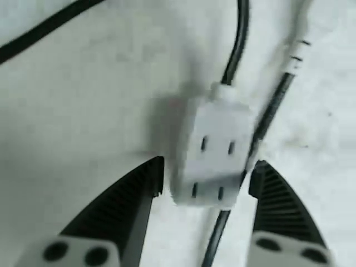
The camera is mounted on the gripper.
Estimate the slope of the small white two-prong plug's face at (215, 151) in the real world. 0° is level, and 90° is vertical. 6°.
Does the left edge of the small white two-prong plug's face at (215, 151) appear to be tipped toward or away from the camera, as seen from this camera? Toward.
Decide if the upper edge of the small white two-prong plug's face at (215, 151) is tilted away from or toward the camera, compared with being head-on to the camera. Toward.
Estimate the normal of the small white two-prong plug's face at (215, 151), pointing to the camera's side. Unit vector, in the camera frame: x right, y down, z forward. [0.14, 0.16, -0.98]
